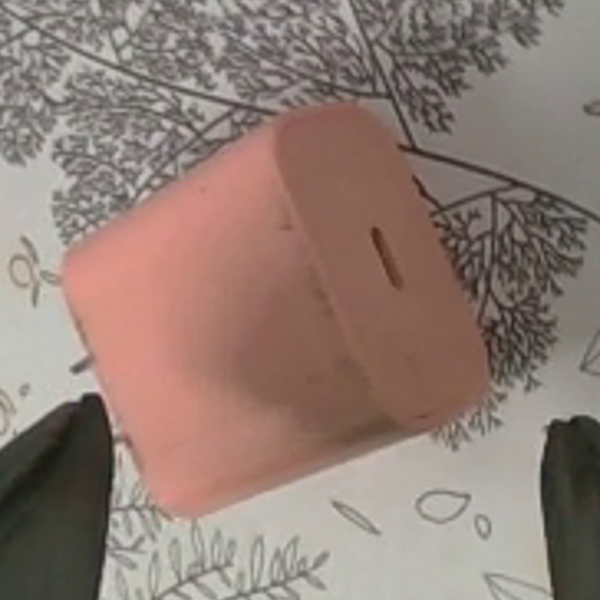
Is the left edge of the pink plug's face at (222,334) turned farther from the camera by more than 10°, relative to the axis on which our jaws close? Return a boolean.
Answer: True
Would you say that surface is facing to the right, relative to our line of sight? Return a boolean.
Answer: False
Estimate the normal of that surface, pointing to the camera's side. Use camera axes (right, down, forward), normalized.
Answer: (-0.58, 0.19, -0.79)
